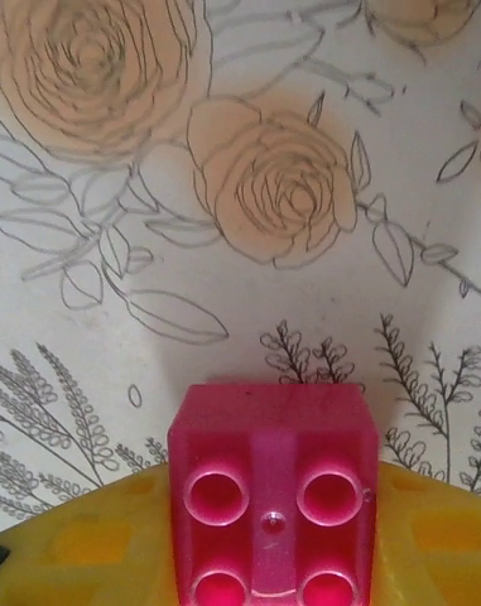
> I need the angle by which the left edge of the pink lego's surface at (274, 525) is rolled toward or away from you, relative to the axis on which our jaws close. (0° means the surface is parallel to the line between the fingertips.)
0°
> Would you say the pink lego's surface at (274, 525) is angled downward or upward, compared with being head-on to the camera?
down
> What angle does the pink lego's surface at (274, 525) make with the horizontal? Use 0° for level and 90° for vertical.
7°
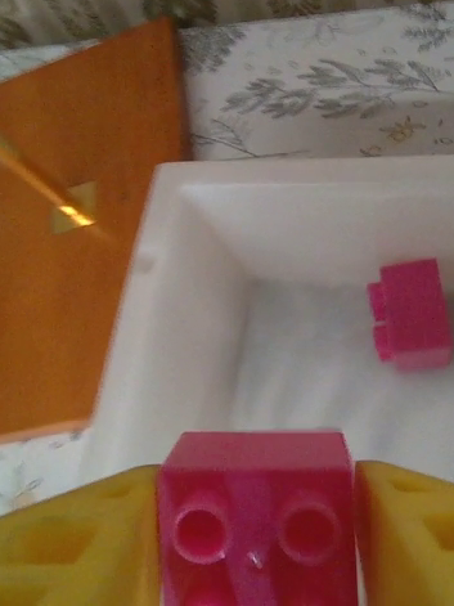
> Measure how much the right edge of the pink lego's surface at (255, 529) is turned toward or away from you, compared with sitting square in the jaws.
6° toward
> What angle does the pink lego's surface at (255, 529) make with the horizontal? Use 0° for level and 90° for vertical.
21°
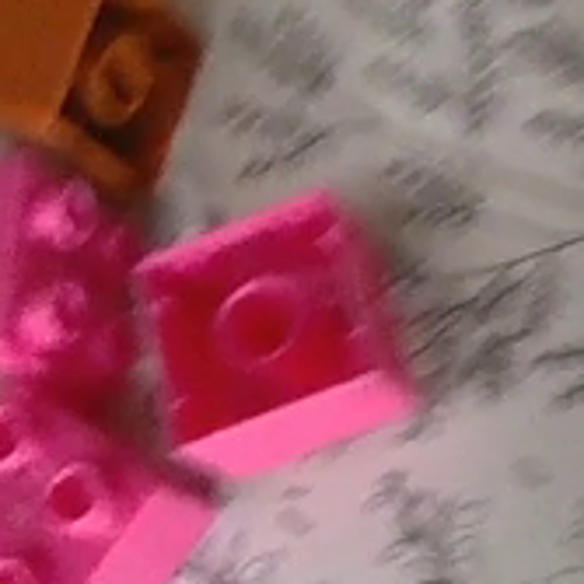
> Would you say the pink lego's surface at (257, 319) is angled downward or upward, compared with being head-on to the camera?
up
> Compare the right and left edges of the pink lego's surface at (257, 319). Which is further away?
left
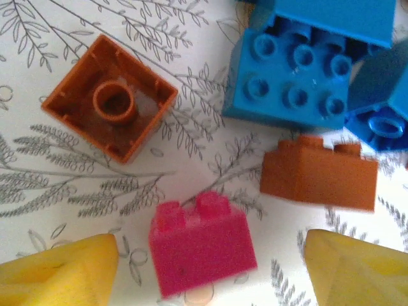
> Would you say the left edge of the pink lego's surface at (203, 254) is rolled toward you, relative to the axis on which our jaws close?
yes
